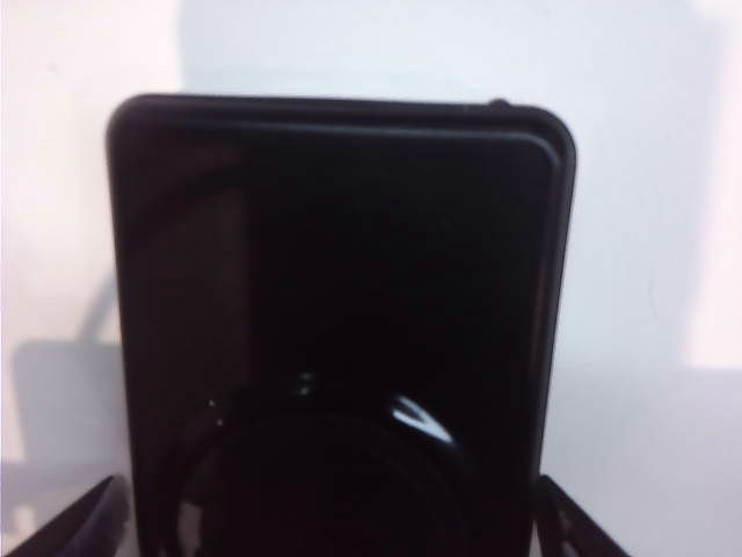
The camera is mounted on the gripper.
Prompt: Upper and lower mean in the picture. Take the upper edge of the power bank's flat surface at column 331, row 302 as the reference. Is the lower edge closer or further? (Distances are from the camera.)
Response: Further.

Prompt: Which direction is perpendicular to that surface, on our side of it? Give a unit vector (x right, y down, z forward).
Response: x=-0.05, y=0.15, z=-0.99

